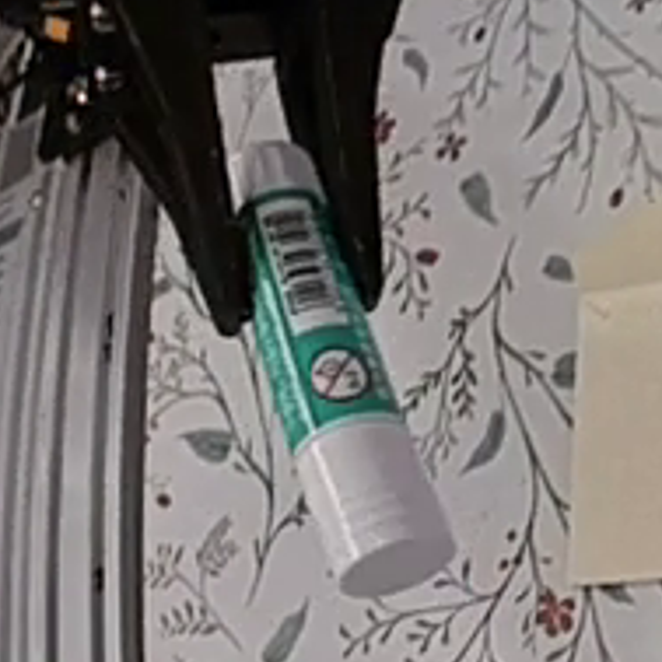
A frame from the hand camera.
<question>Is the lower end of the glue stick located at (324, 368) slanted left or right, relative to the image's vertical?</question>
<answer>right</answer>
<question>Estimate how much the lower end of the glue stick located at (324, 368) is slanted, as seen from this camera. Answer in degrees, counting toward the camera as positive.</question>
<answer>34</answer>
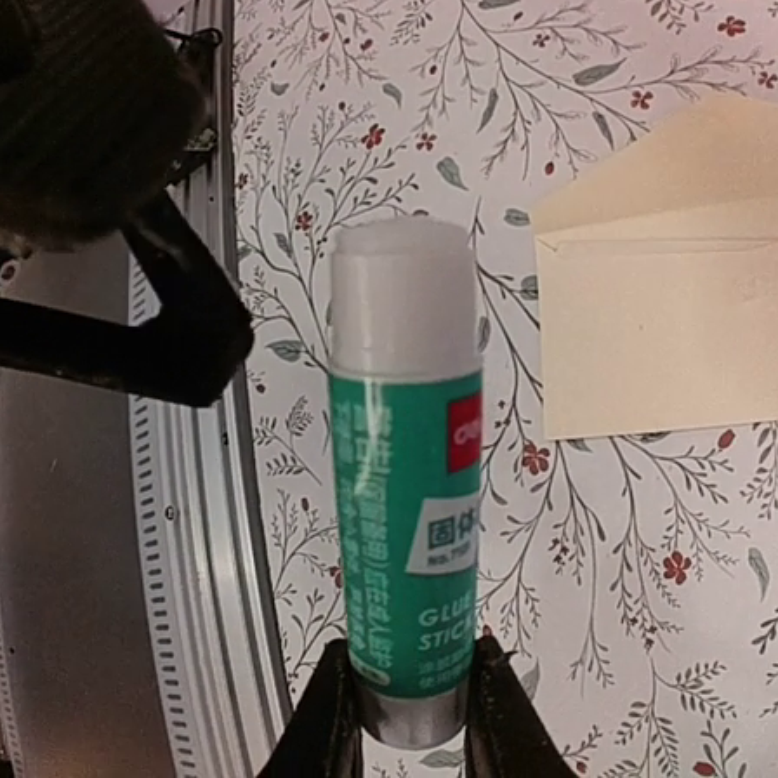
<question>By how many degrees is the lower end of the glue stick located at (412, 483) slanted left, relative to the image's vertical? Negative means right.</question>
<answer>1</answer>
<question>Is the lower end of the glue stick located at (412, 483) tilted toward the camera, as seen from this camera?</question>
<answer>no</answer>
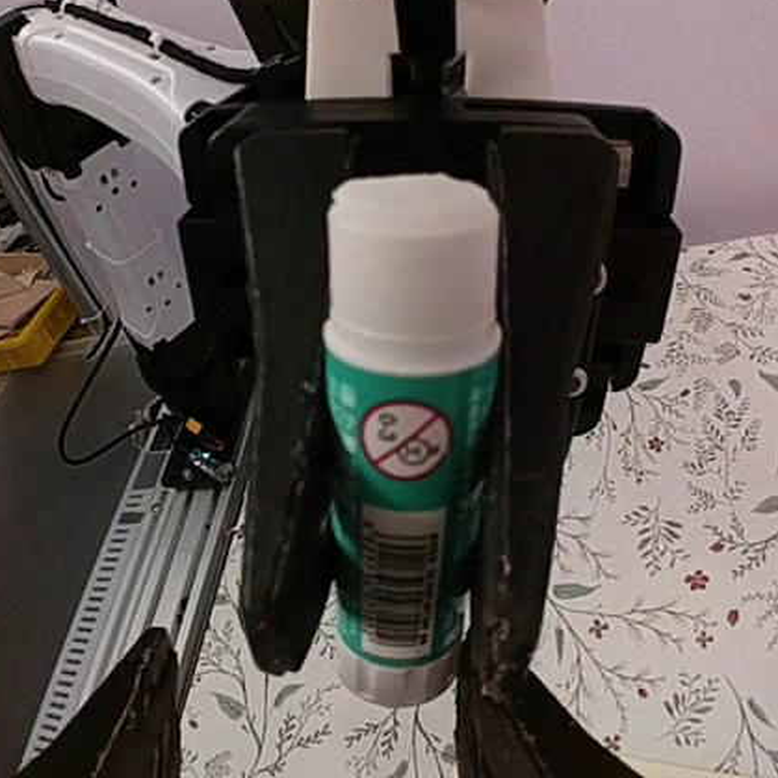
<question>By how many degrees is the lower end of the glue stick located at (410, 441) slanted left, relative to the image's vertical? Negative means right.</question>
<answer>1</answer>
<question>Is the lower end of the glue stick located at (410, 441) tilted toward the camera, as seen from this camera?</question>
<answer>no</answer>
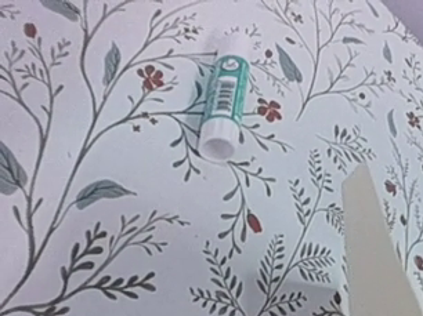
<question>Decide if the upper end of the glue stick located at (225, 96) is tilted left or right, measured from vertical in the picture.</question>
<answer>right</answer>
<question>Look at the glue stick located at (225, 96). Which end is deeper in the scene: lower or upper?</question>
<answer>upper</answer>
